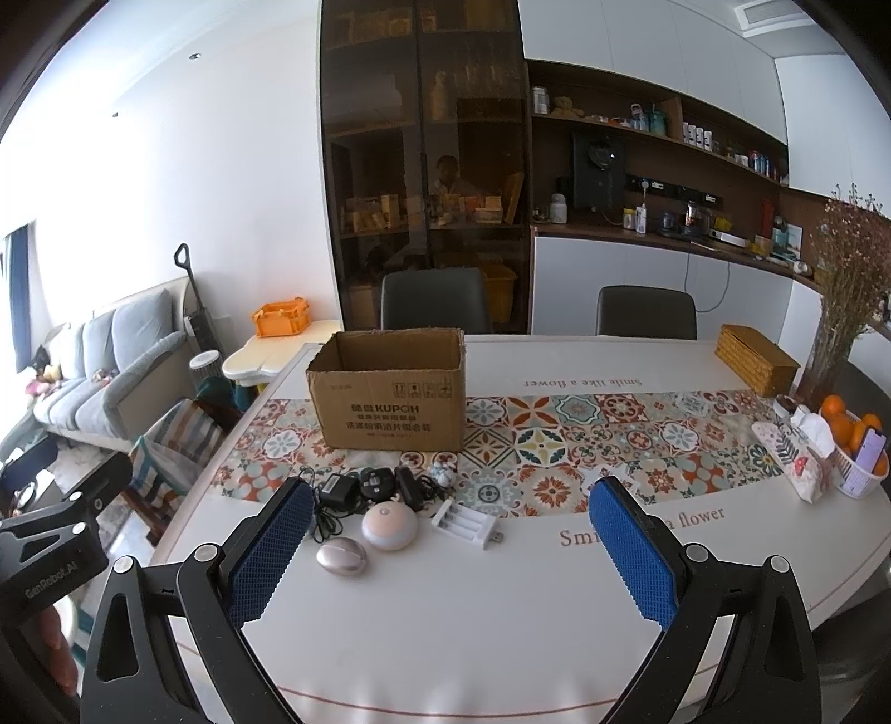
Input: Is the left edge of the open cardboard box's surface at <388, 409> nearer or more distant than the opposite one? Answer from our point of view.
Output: more distant
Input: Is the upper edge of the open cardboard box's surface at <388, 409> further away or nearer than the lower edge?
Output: nearer
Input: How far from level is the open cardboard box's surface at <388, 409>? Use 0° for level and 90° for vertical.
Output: 89 deg
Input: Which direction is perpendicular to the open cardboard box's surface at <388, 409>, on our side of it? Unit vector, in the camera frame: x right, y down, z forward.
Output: x=-0.08, y=0.49, z=-0.87
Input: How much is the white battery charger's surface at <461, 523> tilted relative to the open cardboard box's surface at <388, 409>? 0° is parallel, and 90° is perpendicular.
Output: 87 deg
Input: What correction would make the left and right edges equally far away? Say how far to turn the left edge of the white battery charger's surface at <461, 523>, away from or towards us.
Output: turn it away from us by 3 deg
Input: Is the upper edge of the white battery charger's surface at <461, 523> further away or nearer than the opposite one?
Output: further away
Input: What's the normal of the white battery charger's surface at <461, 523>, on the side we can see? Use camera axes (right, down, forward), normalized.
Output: x=0.01, y=-0.85, z=-0.53
